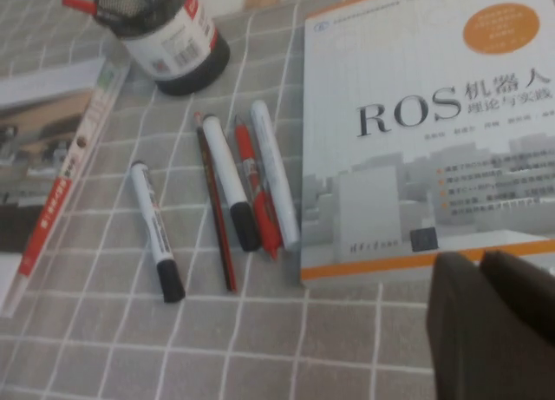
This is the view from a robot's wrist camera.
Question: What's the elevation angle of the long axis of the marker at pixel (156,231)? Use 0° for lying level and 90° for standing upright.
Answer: 0 degrees

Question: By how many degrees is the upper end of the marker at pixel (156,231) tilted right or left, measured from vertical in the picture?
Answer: 17 degrees left

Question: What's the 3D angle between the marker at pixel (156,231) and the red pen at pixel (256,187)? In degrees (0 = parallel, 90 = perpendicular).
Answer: 9 degrees

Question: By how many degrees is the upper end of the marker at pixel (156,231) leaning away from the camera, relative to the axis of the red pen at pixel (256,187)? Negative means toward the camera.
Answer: 5

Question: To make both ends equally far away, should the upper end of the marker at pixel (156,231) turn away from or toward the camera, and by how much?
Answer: turn it 42 degrees toward the camera

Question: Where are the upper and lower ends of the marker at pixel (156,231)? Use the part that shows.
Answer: (135,161) and (177,301)

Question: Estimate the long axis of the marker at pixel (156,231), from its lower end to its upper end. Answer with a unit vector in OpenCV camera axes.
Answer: (-0.36, -0.69, 0.63)

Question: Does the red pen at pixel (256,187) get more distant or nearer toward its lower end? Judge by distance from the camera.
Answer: nearer

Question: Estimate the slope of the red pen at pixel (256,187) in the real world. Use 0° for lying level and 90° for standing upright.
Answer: 1 degree

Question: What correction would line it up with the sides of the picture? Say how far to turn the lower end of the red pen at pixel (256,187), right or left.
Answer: turn it 16 degrees left

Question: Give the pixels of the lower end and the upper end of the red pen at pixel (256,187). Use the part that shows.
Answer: (276,258) and (236,116)

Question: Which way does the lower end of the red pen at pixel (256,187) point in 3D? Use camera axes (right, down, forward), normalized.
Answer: (0.24, 0.77, -0.59)

